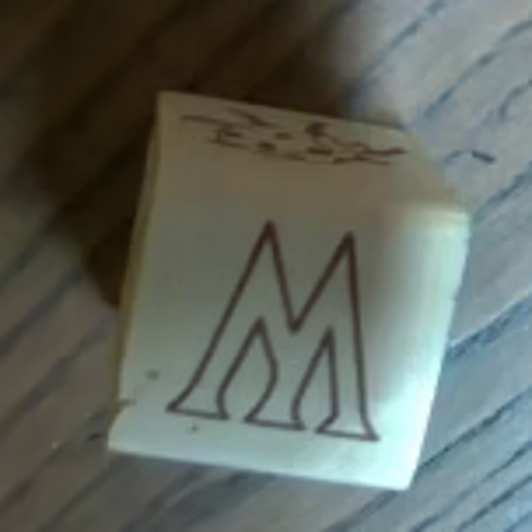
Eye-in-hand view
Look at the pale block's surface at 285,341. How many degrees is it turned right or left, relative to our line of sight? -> 6° right
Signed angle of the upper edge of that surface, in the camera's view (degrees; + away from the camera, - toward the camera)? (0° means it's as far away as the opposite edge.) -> -26
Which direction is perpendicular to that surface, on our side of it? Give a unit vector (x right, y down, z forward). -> x=0.08, y=0.38, z=-0.92
